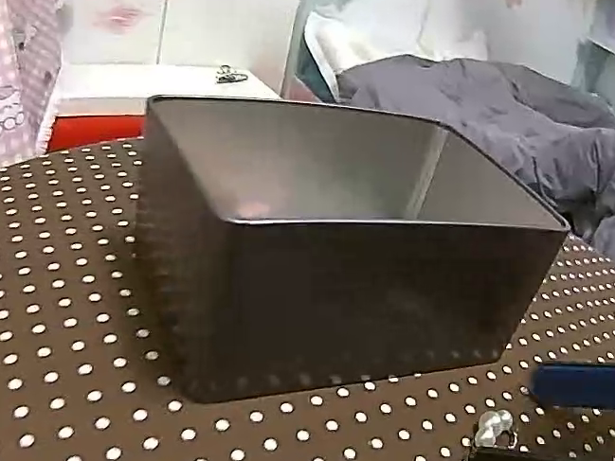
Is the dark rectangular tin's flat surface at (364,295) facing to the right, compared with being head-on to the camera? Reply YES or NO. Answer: YES
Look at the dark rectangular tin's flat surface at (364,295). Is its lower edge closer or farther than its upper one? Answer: farther
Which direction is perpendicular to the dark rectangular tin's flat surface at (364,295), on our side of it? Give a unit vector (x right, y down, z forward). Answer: (0.40, 0.54, -0.74)
